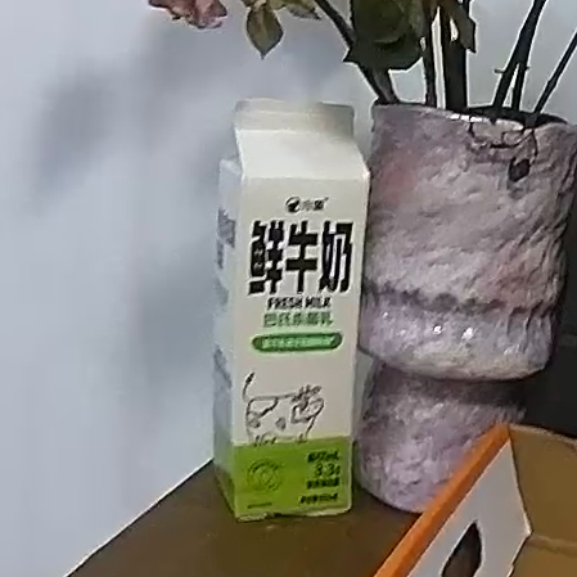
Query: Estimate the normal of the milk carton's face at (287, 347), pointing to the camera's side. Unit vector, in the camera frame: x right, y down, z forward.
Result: (0.22, 0.23, -0.95)
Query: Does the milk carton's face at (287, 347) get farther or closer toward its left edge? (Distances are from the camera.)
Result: closer
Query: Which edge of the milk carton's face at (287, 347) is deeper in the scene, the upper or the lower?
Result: lower
